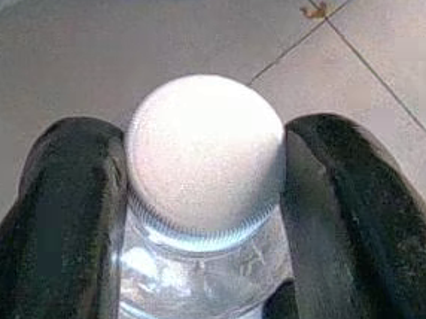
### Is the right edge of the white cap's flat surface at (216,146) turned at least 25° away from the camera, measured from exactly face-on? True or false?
false

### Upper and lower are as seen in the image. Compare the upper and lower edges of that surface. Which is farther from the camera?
the upper edge

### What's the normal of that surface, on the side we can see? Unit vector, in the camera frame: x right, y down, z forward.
[0.22, -0.27, -0.94]

